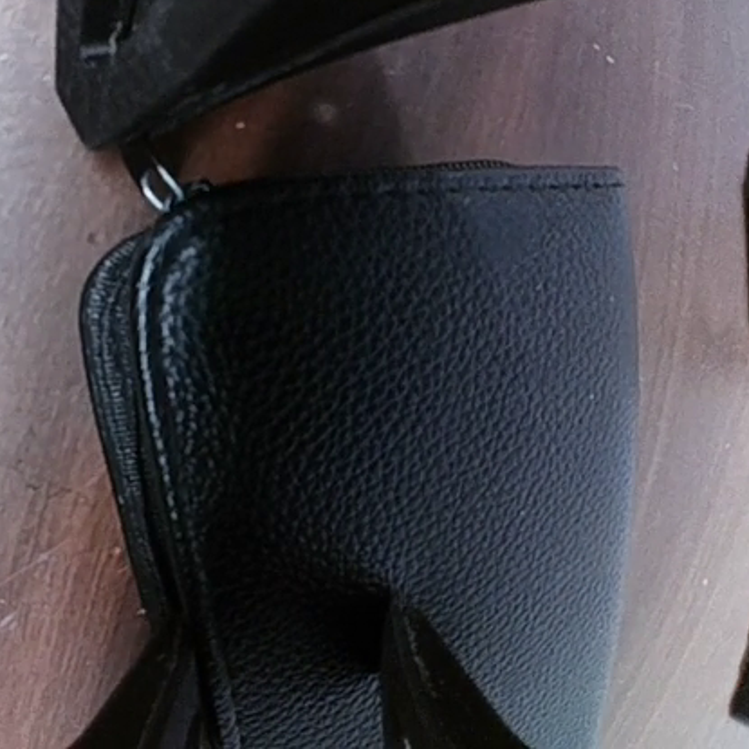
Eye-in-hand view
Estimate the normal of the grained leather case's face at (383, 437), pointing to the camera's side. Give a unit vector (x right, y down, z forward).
(0.50, 0.12, -0.86)
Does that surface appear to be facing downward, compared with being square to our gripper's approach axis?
no
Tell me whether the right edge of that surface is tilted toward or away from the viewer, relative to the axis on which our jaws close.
away
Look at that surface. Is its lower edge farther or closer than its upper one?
farther
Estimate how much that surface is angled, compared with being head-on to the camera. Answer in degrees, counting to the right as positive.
31
